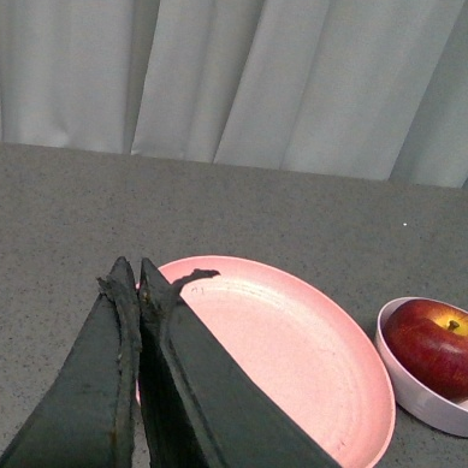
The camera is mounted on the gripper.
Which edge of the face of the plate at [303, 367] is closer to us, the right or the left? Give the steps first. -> Normal (right, down, forward): x=0.19, y=-0.78, z=-0.59
Result: left
